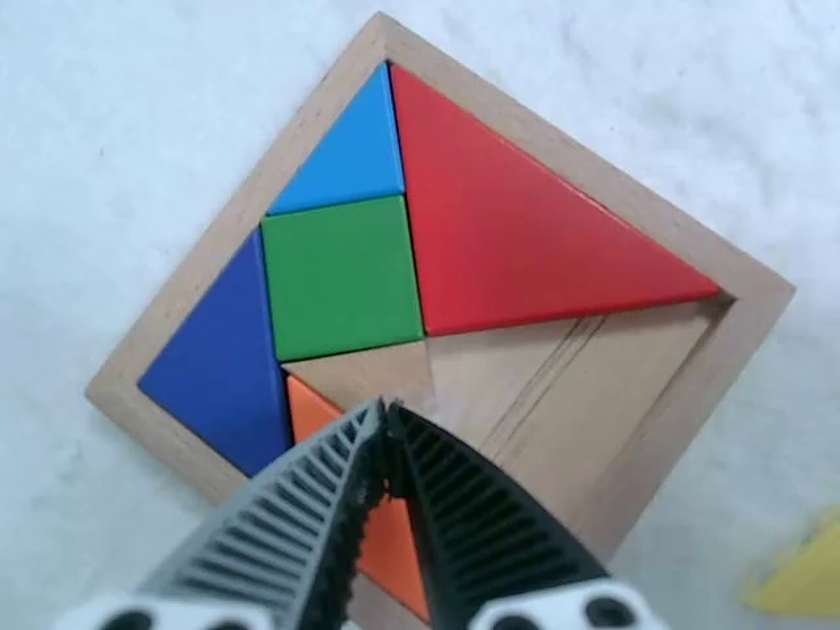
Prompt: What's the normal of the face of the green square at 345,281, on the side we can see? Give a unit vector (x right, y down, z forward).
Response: x=-0.06, y=-0.10, z=-0.99

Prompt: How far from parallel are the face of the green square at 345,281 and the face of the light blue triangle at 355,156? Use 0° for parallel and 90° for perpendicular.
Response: 3 degrees

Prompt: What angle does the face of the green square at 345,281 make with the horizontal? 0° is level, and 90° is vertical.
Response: 2 degrees

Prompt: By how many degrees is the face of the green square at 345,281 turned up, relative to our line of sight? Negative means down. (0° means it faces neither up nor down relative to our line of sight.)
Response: 9

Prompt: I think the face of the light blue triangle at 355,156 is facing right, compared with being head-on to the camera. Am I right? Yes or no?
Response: no

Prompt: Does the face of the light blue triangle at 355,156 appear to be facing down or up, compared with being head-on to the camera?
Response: up

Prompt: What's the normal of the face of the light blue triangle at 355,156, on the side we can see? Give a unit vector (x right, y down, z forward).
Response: x=-0.09, y=-0.15, z=-0.98

